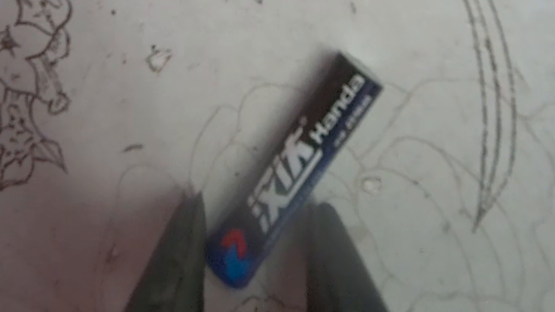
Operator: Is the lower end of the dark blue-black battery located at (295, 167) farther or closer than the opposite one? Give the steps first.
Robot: Ends: lower (218, 276); upper (364, 69)
Axis, upper to lower (right, down, forward): [-0.60, 0.74, 0.31]
Result: farther
